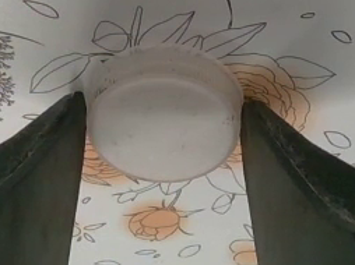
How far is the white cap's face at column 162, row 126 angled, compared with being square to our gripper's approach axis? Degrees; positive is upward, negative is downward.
18
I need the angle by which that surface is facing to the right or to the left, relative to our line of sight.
left by 2 degrees
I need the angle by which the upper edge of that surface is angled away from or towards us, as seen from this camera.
towards by 41 degrees
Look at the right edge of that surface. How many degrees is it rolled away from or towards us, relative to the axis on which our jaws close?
towards by 1 degree
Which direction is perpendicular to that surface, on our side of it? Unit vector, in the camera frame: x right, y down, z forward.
x=0.00, y=0.66, z=-0.75
